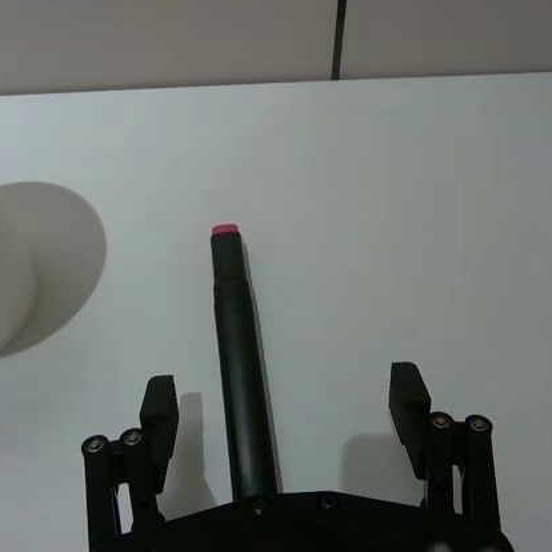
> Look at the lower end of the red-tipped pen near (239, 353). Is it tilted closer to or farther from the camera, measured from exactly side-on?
closer to the camera
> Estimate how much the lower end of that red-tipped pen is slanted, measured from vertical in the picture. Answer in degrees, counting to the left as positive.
-6
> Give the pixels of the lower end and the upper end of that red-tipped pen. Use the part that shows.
(254, 497) and (226, 224)
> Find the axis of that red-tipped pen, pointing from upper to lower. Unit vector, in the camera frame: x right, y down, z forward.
[0.13, 0.89, -0.45]
